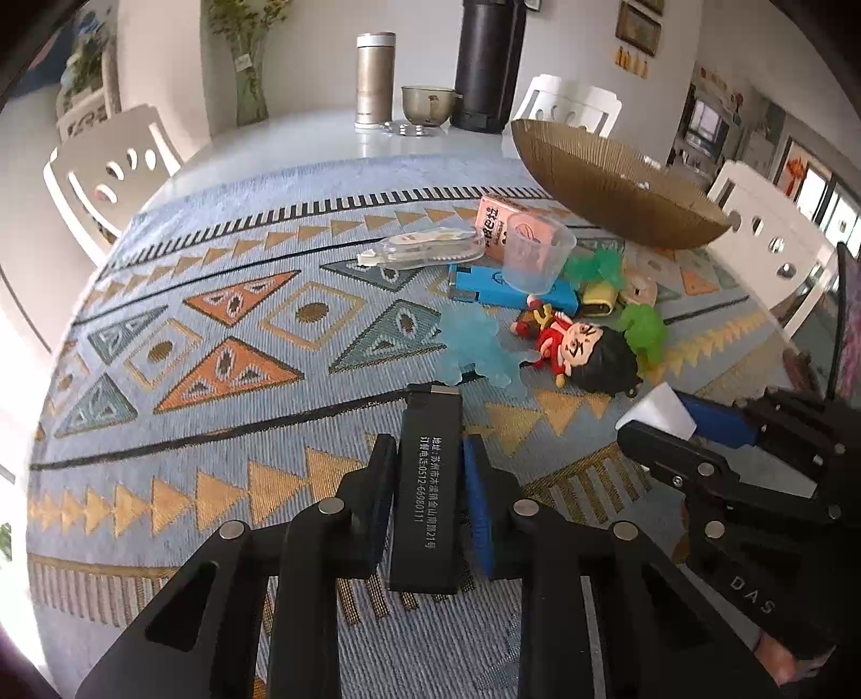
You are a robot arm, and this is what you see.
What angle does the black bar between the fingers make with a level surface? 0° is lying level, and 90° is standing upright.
5 degrees.

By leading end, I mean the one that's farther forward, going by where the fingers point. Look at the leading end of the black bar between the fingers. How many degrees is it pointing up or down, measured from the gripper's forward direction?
Up by 41 degrees.

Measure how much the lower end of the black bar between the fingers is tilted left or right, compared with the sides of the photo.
Left by 3 degrees.

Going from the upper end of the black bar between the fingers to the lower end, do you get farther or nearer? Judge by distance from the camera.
Nearer.

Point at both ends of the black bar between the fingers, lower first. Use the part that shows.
(422,593) and (432,386)

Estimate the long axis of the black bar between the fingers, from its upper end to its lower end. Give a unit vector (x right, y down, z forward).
x=-0.04, y=0.81, z=-0.58

